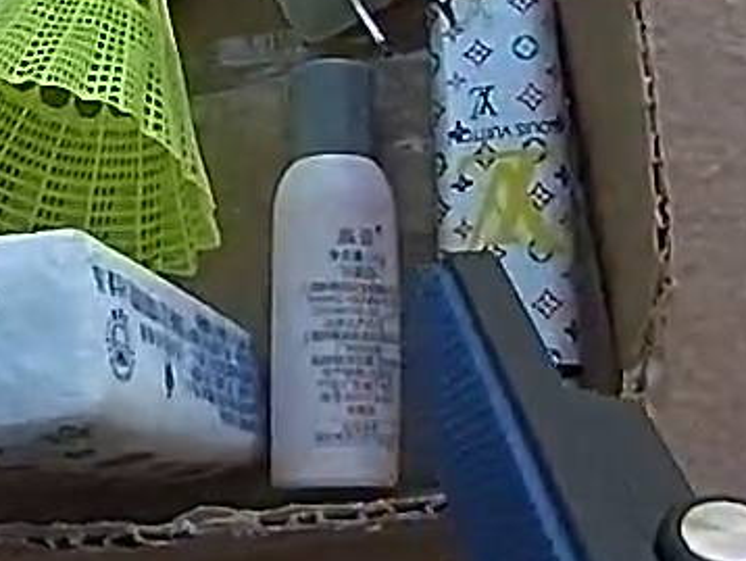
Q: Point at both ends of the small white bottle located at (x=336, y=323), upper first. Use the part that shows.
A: (x=336, y=151) and (x=334, y=495)
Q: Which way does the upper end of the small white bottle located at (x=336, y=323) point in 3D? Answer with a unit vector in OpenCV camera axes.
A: [-0.01, -0.98, 0.21]
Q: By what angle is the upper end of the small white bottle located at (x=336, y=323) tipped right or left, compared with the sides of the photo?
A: 0 degrees
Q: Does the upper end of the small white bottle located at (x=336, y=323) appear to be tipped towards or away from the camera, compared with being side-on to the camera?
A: away
